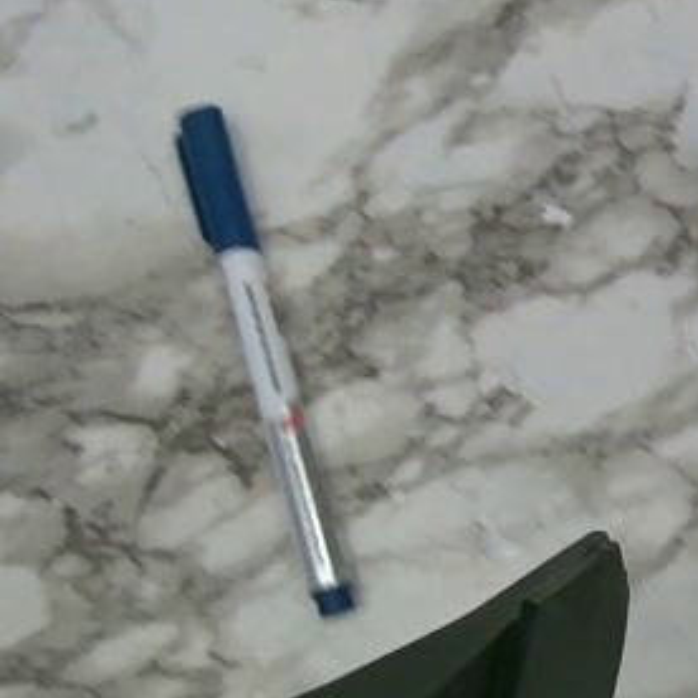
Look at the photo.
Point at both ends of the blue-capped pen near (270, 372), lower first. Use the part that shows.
(339, 615) and (196, 109)
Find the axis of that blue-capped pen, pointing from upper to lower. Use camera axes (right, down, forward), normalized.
[0.23, 0.93, -0.29]
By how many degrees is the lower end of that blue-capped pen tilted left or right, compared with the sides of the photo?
16° right.
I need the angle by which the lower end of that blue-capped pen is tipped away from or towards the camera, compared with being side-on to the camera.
17° towards.
